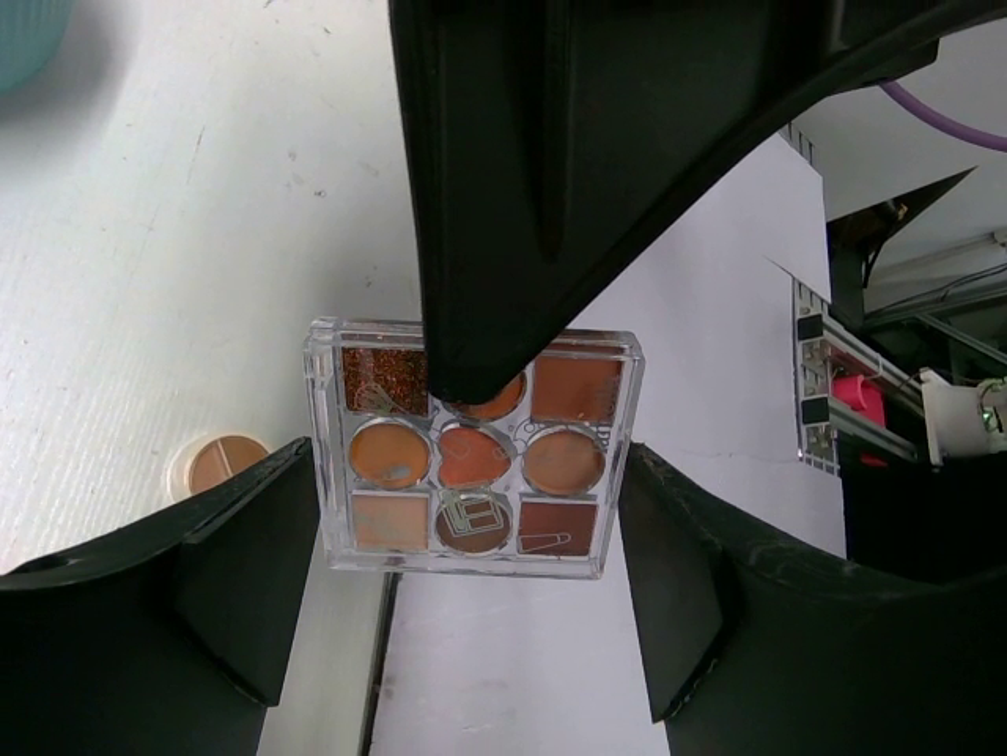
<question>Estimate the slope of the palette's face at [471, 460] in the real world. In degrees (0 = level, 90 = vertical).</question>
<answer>54°</answer>
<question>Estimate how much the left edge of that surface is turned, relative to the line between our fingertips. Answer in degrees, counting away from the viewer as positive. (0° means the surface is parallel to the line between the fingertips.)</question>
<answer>-1</answer>
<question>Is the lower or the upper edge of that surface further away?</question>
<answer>the lower edge</answer>
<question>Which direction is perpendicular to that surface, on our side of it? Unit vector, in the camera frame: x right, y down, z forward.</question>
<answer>(0.03, 0.47, -0.88)</answer>
